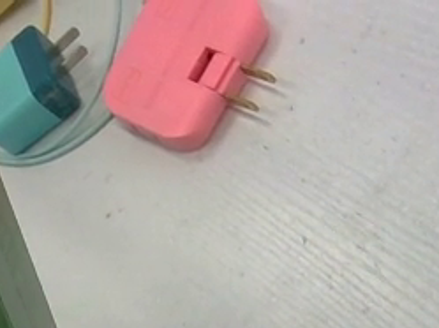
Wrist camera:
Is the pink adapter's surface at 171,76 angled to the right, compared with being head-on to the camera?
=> Nope
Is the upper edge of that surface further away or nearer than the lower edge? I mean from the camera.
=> Further away
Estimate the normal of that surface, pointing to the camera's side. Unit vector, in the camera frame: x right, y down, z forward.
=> x=-0.33, y=-0.34, z=-0.88
